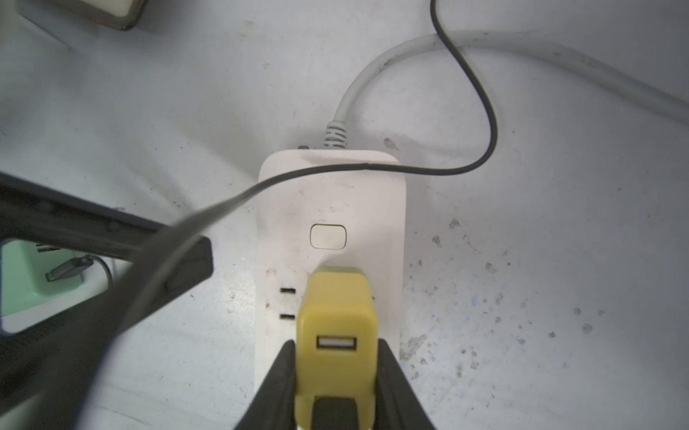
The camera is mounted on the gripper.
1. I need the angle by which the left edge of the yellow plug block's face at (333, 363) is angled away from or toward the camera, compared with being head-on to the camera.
away by 2°
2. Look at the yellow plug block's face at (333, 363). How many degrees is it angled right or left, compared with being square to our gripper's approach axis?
left by 1°
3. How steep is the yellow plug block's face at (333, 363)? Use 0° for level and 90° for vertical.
5°
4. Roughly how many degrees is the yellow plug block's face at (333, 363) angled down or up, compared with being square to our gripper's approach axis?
up by 27°
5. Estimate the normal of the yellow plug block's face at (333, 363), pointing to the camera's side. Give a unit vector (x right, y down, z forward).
[0.01, -0.01, -1.00]
